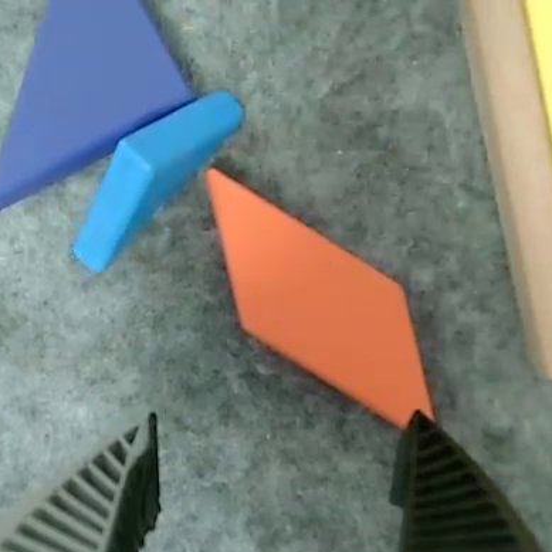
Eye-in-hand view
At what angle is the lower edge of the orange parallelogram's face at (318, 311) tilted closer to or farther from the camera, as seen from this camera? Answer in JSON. {"direction": "closer", "degrees": 1}
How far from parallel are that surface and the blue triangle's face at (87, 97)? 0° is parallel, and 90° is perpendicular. 4 deg.
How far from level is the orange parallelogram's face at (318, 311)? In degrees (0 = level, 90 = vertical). 2 deg.
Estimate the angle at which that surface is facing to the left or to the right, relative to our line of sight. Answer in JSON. {"direction": "right", "degrees": 7}
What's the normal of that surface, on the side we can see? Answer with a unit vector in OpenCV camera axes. (0.05, -0.08, -1.00)
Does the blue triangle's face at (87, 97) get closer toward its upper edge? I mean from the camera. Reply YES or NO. NO
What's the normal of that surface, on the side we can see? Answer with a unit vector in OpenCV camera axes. (0.11, -0.09, -0.99)
